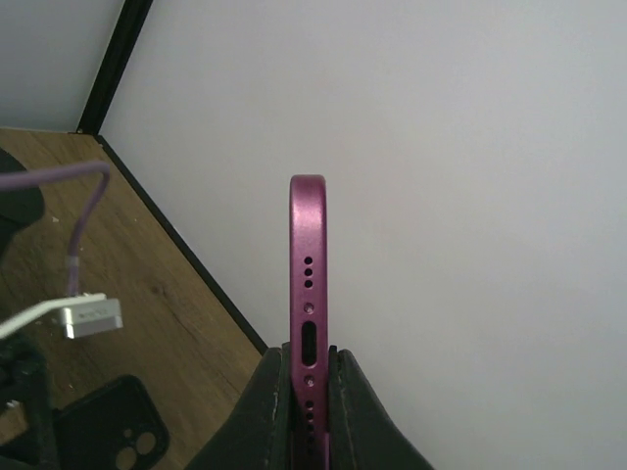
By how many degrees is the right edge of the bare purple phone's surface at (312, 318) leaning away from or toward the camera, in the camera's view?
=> 5 degrees away from the camera
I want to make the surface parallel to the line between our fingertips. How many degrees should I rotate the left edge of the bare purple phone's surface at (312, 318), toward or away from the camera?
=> turn it 5 degrees away from the camera
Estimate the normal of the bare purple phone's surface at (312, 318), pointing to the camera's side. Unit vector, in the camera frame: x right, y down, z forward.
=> x=0.08, y=-0.07, z=-0.99
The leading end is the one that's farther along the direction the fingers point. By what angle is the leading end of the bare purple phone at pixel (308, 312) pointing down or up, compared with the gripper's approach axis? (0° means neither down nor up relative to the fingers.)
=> 61 degrees up
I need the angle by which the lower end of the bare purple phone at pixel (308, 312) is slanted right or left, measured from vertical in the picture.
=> 0 degrees
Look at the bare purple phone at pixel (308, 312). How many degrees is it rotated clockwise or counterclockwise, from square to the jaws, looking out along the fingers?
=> 1 degree counterclockwise
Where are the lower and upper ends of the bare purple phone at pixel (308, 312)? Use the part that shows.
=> (310, 469) and (307, 175)
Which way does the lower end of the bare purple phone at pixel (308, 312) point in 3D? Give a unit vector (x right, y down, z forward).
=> x=0.01, y=1.00, z=-0.06
